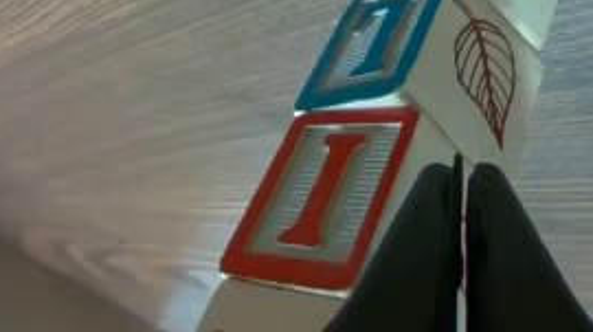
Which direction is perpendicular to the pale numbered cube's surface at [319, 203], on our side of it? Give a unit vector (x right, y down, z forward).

[-0.64, -0.54, -0.54]

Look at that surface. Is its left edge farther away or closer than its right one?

farther away

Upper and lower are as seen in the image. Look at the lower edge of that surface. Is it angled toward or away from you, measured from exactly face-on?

toward me

